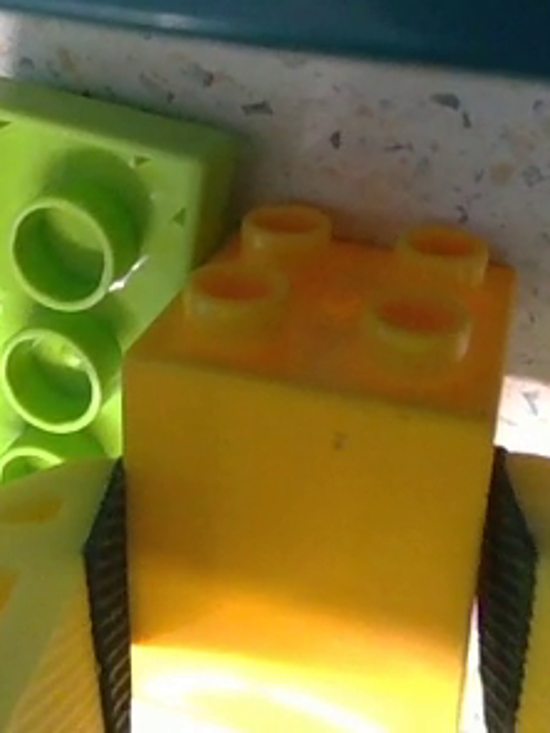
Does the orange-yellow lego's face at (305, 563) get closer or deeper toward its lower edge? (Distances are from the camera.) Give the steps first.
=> Normal (right, down, forward): (-0.25, 0.50, -0.83)
Result: deeper
